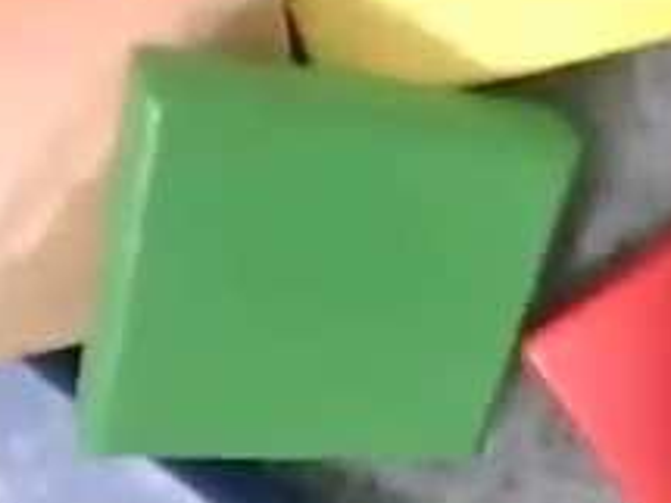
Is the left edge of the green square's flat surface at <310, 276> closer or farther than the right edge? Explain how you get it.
Normal (right, down, forward): [0.19, 0.48, -0.85]
Result: closer

